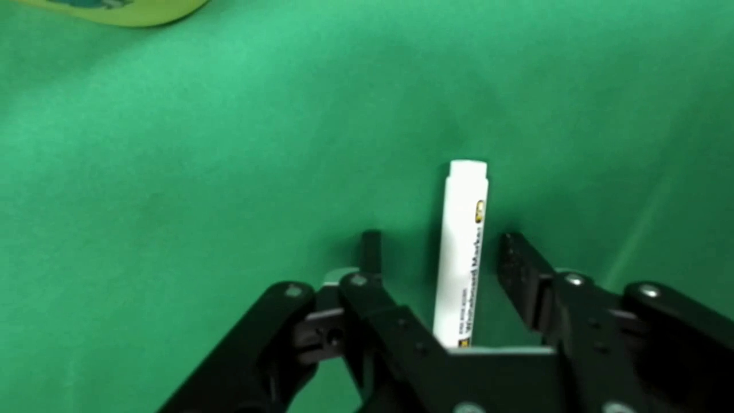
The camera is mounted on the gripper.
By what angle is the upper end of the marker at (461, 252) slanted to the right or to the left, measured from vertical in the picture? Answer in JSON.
{"direction": "right", "degrees": 5}
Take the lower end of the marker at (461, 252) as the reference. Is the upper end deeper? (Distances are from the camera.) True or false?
false
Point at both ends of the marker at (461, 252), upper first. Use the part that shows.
(469, 160) and (452, 348)
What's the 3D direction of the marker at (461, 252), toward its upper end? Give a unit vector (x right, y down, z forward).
x=0.03, y=-0.97, z=-0.24
